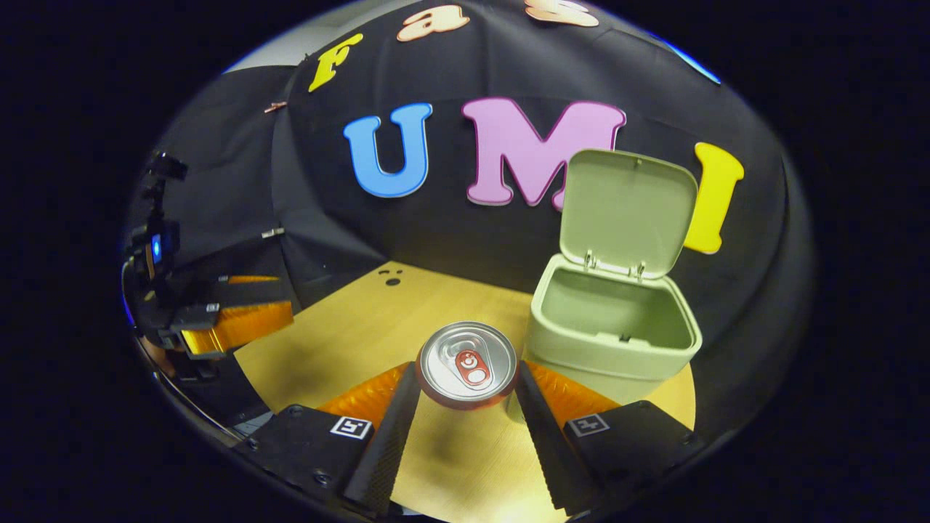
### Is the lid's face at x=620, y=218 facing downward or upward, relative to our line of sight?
Down.

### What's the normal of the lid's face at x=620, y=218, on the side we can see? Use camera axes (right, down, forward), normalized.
x=-0.50, y=0.48, z=-0.72

